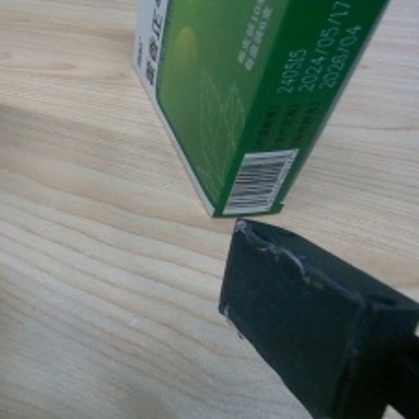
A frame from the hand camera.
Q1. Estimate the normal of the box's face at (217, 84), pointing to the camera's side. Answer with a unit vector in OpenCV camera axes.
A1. x=-0.91, y=0.09, z=-0.40

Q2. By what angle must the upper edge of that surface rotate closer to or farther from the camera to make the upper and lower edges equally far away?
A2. Turn it farther from the camera by 4 degrees

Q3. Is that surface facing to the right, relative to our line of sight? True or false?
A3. False

